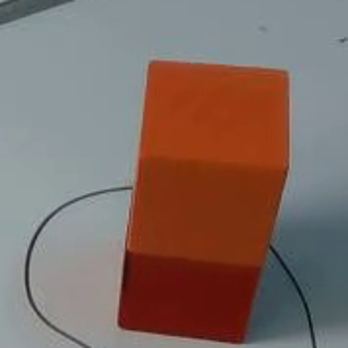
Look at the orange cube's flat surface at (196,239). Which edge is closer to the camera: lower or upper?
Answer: upper
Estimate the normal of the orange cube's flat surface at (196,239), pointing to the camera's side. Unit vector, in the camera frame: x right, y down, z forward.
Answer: [-0.10, 0.70, -0.71]
